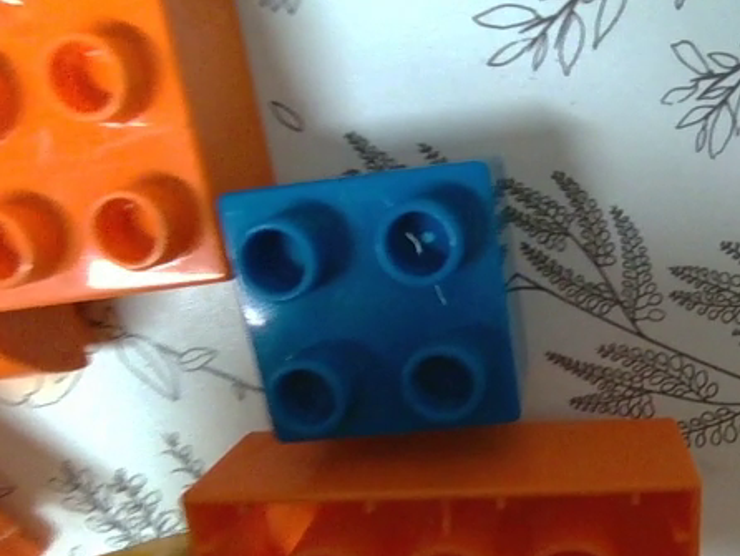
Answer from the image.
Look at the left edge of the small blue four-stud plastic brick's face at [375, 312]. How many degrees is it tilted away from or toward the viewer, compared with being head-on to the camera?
16° away

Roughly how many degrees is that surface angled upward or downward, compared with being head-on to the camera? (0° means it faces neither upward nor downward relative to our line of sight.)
14° down

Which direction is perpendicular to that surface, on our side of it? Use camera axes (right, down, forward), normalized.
[-0.28, 0.19, -0.94]

